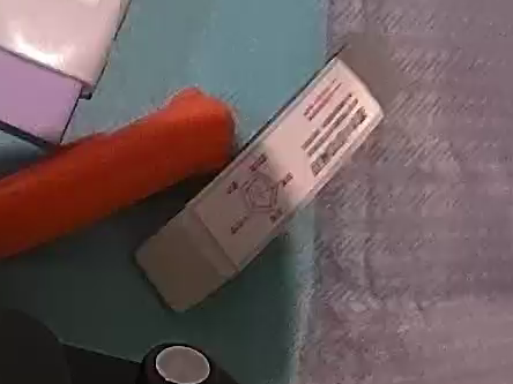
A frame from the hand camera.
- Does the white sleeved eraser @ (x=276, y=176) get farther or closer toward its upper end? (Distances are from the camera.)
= Farther.
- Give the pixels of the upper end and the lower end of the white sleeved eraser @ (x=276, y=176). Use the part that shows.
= (x=384, y=55) and (x=155, y=286)
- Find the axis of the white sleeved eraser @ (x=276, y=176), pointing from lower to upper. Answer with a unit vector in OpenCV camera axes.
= x=0.69, y=-0.62, z=0.37
